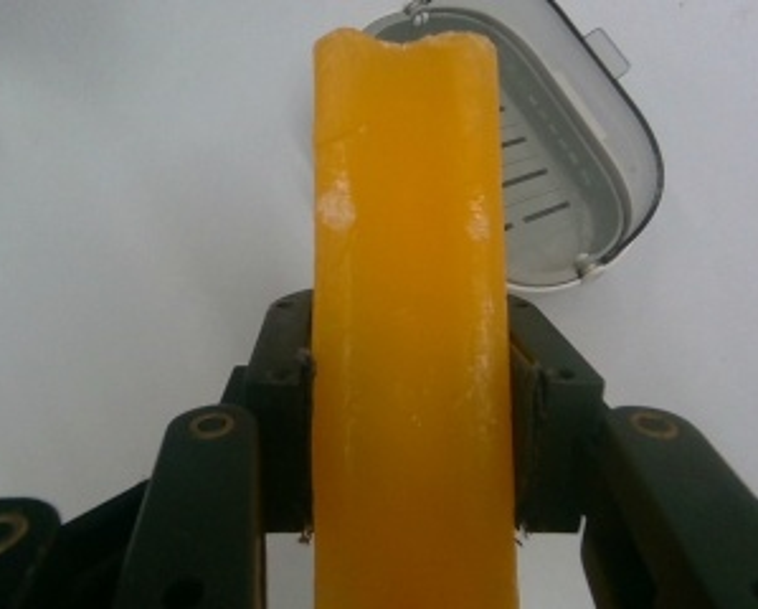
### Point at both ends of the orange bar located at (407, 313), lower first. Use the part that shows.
(418, 608) and (395, 25)

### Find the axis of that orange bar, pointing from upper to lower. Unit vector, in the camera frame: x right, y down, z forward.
x=0.03, y=0.99, z=-0.11

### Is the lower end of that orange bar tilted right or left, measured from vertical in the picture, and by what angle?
2° right

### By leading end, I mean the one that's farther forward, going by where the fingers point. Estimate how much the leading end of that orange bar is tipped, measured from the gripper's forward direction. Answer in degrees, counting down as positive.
-66

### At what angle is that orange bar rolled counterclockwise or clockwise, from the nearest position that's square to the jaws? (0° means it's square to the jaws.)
2° counterclockwise

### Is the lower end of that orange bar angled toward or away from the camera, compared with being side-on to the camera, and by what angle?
7° toward

